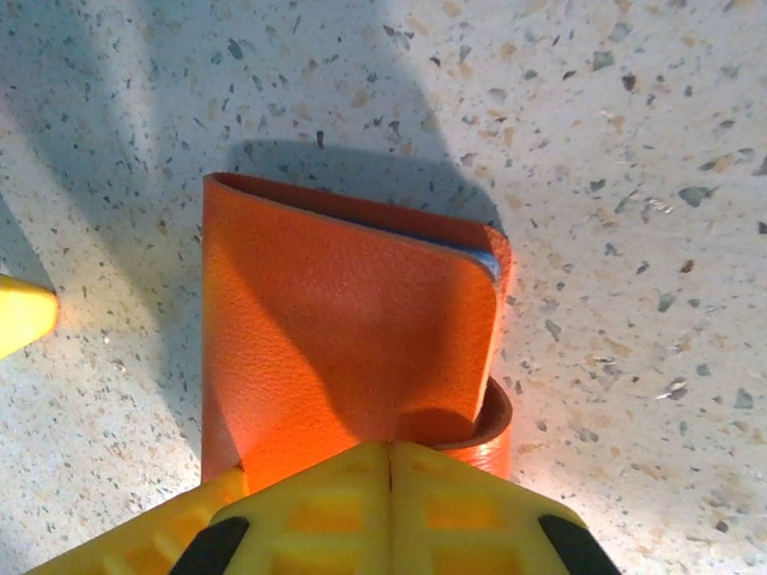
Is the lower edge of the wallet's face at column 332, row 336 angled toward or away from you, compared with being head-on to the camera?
Away from me

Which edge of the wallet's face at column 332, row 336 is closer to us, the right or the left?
The right edge

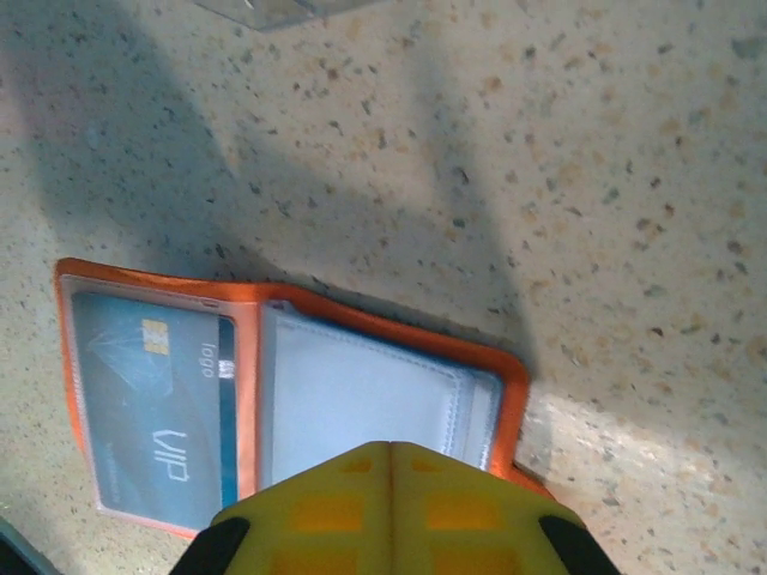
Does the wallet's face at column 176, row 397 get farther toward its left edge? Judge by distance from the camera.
Yep

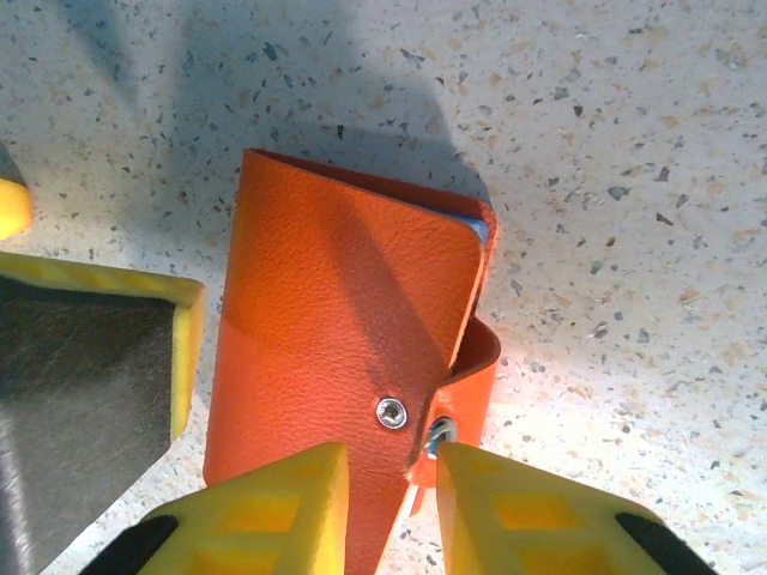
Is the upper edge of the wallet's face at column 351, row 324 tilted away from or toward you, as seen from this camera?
Toward me

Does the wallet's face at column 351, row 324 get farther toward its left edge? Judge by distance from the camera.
Yep

